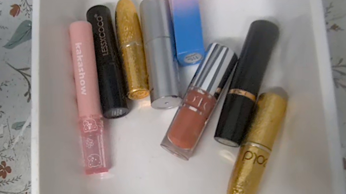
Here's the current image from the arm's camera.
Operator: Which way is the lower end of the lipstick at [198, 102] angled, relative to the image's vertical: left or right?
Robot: left
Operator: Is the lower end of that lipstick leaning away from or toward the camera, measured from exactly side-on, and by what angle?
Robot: toward by 9 deg
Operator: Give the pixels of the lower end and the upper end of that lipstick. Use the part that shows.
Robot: [174, 154] and [224, 46]
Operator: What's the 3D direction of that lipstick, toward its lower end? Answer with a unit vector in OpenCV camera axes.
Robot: [-0.44, 0.89, -0.14]
